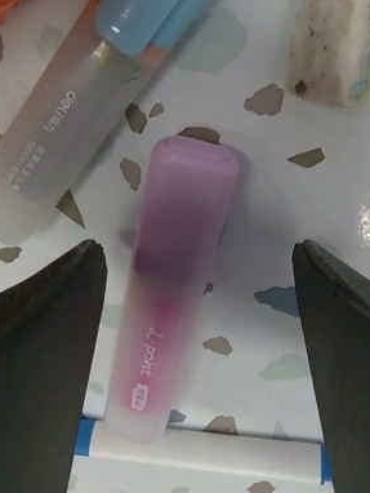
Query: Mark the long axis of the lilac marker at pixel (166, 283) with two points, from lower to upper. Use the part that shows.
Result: (129, 440) and (200, 141)
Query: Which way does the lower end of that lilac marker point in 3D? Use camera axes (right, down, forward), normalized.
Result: [-0.20, 0.81, 0.55]
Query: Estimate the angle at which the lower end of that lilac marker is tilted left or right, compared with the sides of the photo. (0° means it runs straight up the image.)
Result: 13° left
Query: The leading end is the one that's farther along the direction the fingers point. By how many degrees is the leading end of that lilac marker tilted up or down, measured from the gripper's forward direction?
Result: 67° up
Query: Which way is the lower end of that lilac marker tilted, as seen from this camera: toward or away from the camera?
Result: Away from the camera
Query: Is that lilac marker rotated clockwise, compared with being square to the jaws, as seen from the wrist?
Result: Yes
